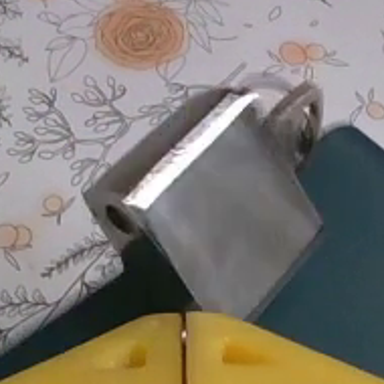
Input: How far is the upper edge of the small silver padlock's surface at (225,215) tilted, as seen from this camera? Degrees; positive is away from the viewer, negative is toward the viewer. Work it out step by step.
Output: Normal (right, down, forward): x=0.64, y=0.02, z=-0.77
Result: -3
